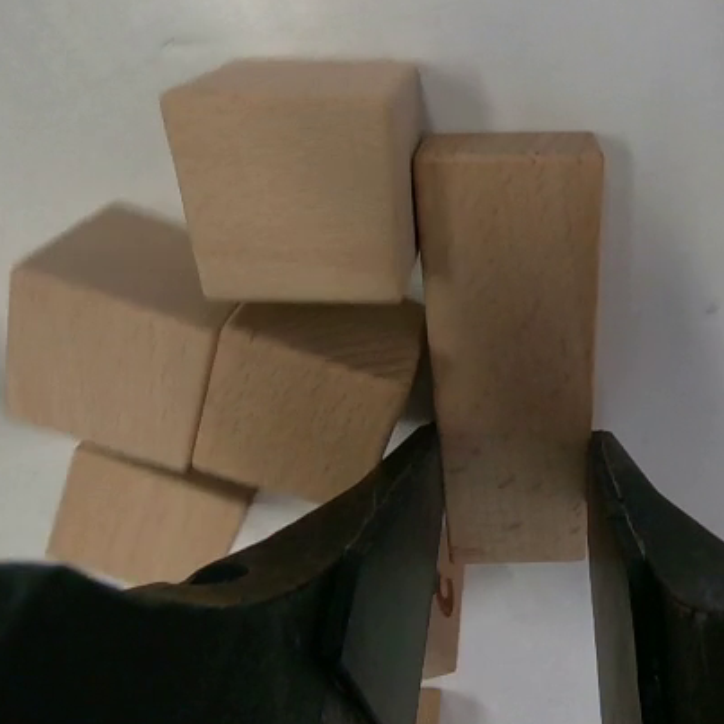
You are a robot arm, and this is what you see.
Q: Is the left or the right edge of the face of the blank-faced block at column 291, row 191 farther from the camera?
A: the left edge
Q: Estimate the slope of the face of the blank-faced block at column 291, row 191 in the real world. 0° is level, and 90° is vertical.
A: 2 degrees
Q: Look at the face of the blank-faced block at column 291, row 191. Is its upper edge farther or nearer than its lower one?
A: nearer
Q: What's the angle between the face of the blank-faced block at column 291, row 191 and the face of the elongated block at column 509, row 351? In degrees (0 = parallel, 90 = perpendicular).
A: 3 degrees
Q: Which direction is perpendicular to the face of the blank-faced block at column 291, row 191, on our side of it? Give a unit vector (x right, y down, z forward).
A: x=-0.18, y=0.50, z=-0.85
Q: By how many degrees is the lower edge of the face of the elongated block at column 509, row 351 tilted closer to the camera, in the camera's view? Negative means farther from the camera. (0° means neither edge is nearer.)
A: -32
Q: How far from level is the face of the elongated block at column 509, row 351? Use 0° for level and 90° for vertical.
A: 2 degrees
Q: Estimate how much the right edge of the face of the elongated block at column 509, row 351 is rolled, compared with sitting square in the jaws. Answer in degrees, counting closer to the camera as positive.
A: -4
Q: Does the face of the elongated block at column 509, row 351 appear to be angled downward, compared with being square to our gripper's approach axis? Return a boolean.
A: false
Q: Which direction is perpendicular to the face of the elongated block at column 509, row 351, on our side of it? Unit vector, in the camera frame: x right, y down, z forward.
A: x=-0.15, y=0.54, z=-0.83
